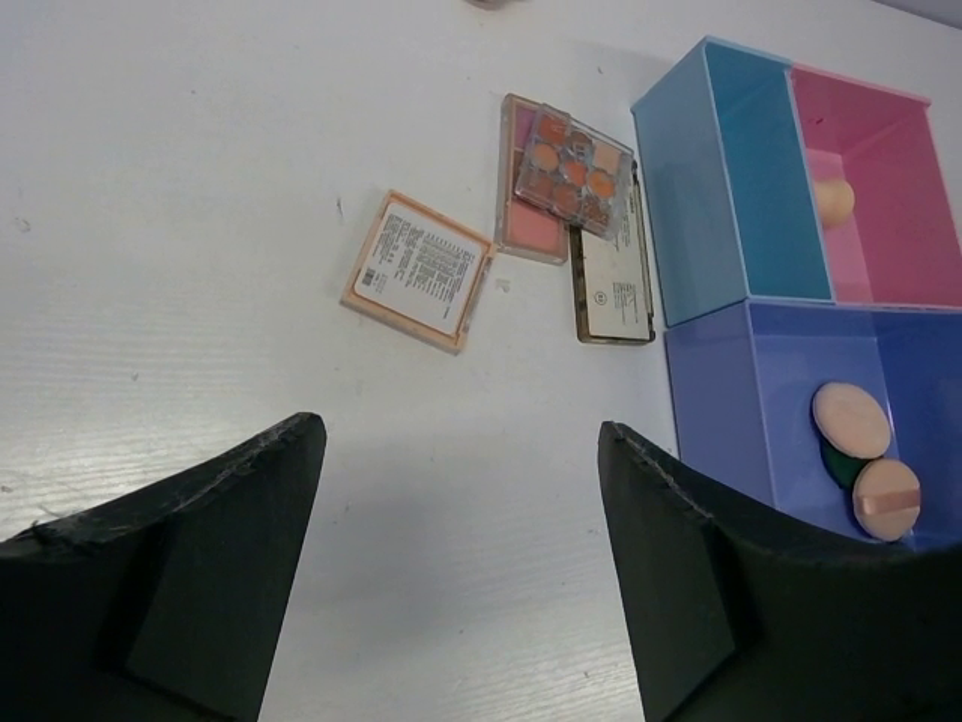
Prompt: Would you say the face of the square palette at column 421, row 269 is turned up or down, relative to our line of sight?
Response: up

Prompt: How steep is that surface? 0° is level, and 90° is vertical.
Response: 1°

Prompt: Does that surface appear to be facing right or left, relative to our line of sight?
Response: right

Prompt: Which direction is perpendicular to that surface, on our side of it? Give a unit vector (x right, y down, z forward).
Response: (0.40, -0.19, -0.90)

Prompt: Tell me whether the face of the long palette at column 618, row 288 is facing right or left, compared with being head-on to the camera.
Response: right

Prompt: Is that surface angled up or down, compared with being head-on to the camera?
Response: up

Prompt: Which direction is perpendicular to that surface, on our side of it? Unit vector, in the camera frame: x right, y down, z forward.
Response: (0.39, -0.20, -0.90)

